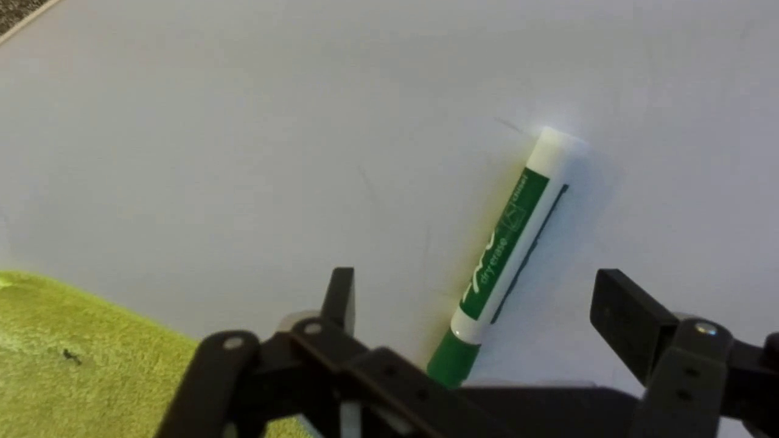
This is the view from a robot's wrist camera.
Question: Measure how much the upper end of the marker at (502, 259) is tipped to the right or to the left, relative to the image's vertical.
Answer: 26° right.

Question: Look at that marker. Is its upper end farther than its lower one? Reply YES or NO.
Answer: NO

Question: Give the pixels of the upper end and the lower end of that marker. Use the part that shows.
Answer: (564, 133) and (441, 383)

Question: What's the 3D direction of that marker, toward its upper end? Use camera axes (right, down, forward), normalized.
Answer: [0.35, -0.89, -0.29]

